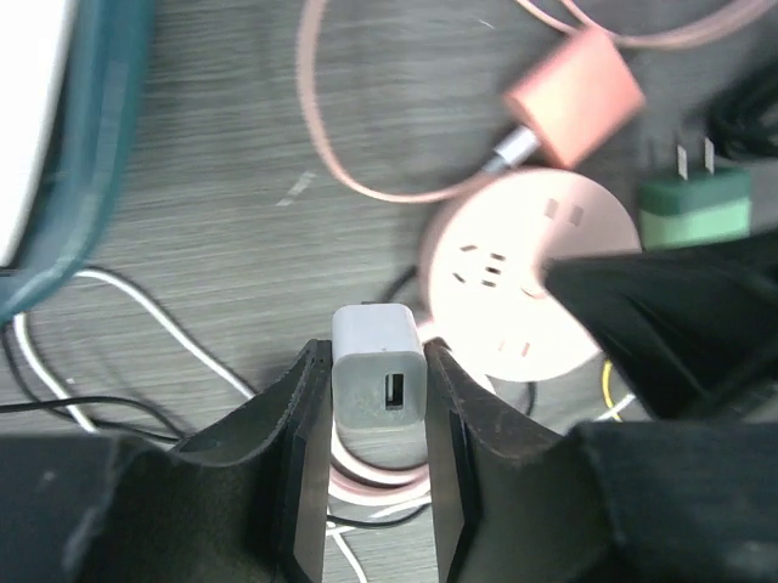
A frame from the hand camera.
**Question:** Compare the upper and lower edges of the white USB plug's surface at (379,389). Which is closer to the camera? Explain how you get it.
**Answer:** Normal (right, down, forward): [0.09, 0.35, -0.93]
Result: the upper edge

